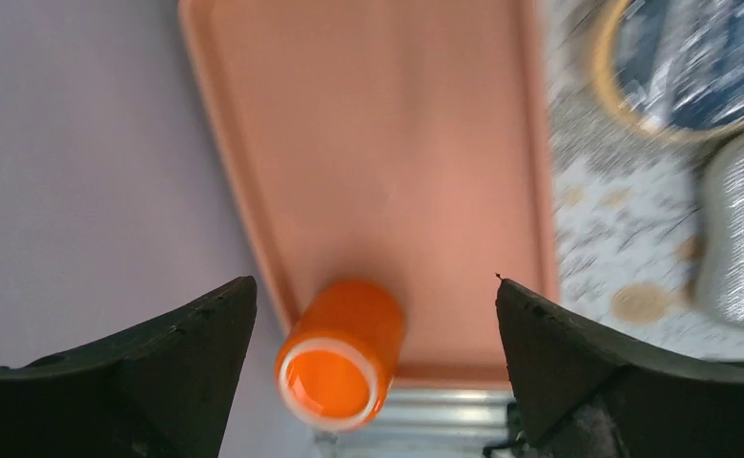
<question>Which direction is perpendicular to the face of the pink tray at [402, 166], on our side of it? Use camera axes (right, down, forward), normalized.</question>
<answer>(-0.24, 0.38, -0.89)</answer>
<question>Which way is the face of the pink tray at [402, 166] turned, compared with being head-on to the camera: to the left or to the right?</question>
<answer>Left</answer>
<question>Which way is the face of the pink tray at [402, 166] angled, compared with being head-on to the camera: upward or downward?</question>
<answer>Down</answer>
